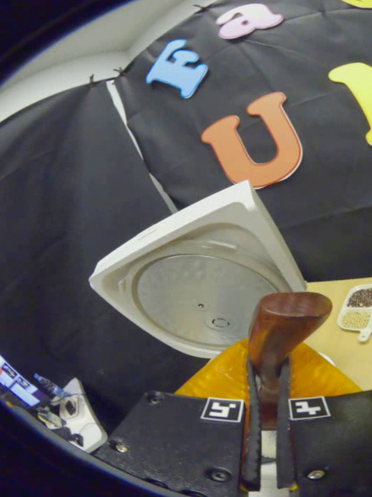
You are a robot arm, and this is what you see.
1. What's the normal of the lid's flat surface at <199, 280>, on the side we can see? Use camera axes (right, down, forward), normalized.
(-0.25, 0.57, -0.78)
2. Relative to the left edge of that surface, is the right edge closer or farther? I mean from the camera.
Closer.
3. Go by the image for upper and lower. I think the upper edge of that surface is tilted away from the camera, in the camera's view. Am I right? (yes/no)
No.
